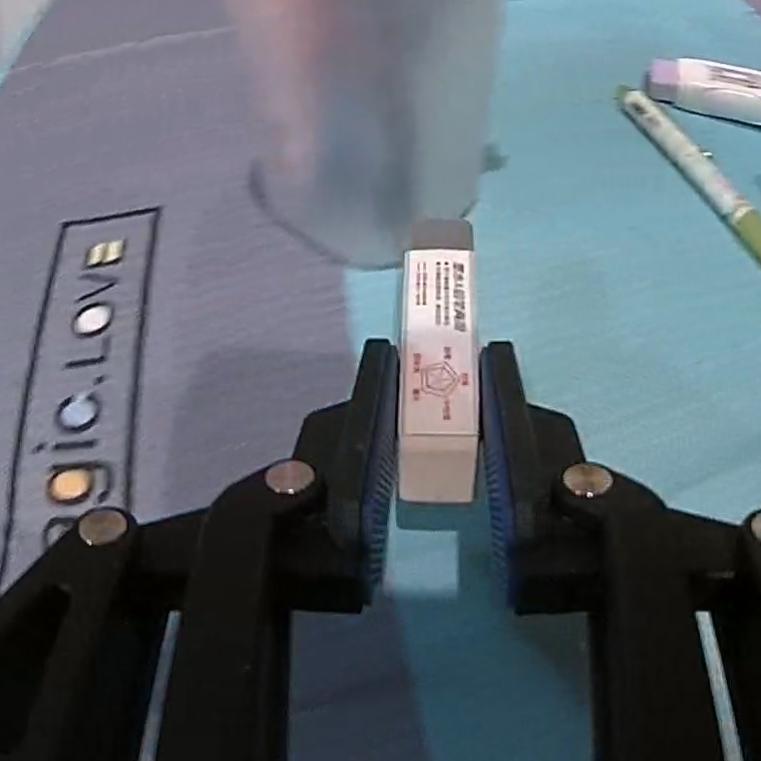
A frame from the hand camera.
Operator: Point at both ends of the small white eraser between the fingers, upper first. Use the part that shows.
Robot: (435, 221) and (440, 503)
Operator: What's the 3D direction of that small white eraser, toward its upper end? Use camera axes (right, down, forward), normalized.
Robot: [0.03, -0.92, 0.39]
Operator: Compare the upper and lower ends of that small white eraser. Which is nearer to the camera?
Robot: the lower end
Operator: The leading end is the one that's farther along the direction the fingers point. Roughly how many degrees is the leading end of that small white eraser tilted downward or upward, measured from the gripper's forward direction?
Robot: upward by 35 degrees
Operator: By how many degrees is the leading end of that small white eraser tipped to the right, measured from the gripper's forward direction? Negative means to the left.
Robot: -1
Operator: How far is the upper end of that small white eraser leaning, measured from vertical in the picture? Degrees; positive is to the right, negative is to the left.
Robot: -1
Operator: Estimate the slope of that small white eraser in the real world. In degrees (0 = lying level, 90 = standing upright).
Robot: 4 degrees
